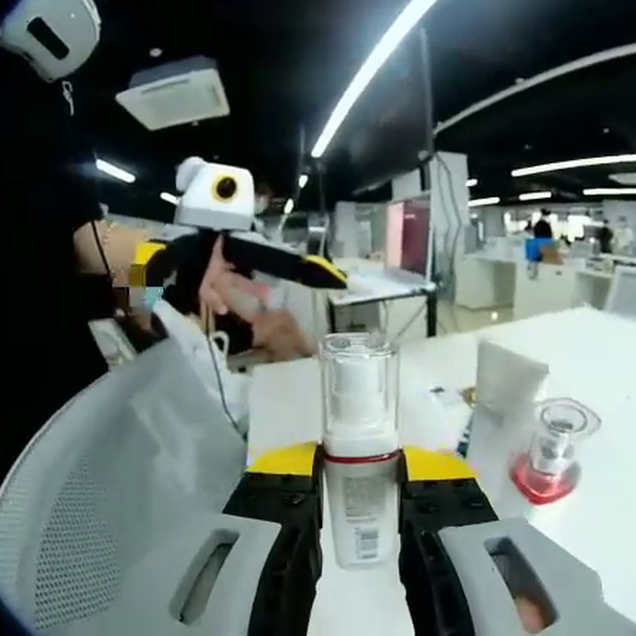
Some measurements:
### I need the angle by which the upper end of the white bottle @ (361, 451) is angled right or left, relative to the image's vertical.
4° left

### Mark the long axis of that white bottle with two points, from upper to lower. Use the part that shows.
(354, 333) and (369, 567)

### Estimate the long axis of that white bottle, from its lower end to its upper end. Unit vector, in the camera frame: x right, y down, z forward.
x=-0.06, y=-1.00, z=-0.06

